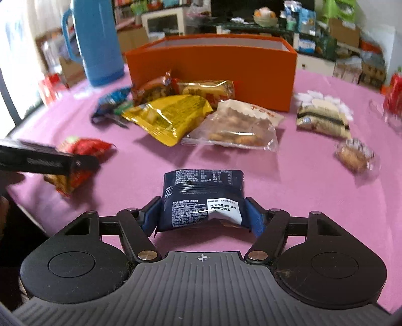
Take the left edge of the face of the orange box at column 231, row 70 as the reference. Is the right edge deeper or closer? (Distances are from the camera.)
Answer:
closer
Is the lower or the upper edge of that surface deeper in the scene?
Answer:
lower
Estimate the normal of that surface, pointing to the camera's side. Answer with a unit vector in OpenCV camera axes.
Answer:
x=-0.26, y=0.71, z=-0.65
